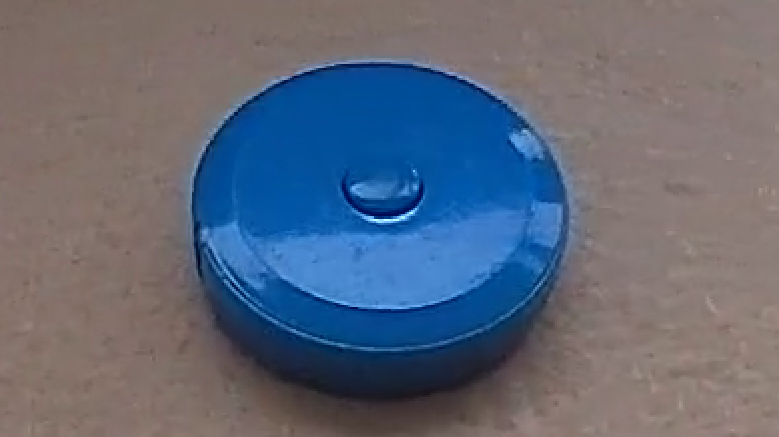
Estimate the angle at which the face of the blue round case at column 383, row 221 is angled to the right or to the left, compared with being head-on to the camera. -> Right by 5°
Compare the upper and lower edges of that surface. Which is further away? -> Upper
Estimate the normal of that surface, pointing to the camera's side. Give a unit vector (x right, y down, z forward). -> (0.07, -0.60, -0.80)
